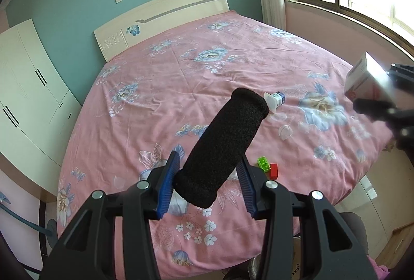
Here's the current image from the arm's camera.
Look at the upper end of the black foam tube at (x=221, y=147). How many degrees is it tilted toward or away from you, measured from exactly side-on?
9° away from me.
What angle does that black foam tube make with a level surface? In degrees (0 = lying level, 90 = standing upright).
13°.
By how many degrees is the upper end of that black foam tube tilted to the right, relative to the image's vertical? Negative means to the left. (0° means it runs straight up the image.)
32
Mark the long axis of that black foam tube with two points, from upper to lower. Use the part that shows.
(x=254, y=92) and (x=186, y=200)
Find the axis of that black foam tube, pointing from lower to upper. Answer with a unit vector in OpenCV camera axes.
(0.54, -0.83, 0.12)
